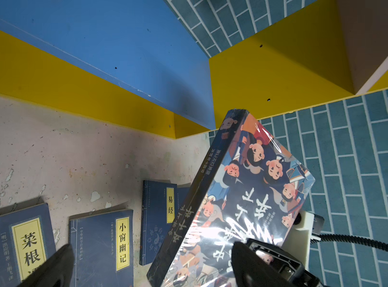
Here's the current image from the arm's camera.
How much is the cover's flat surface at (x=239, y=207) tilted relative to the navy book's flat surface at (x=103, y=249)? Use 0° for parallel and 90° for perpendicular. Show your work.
Normal (right, down, forward): [0.54, 0.01, -0.84]
Other normal: [0.86, -0.20, -0.46]
Result: 31°
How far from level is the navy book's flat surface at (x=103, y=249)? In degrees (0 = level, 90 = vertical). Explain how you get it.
Normal (right, down, forward): [0.86, -0.20, -0.46]
Up: [0.88, -0.17, -0.43]
Result: 3°
